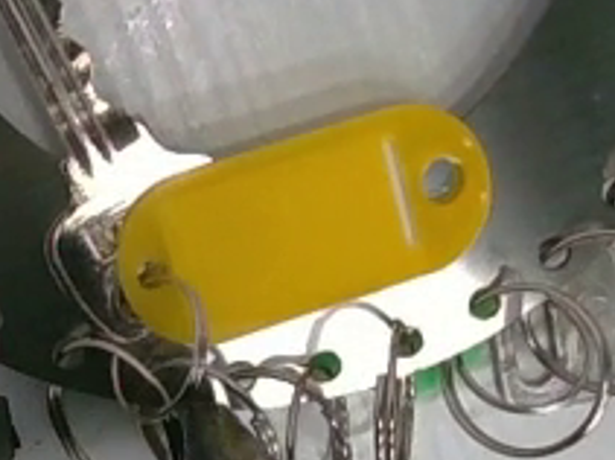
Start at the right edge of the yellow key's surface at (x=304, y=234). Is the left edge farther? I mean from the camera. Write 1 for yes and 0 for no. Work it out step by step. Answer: Normal (right, down, forward): x=0.27, y=0.14, z=-0.95
Result: 0
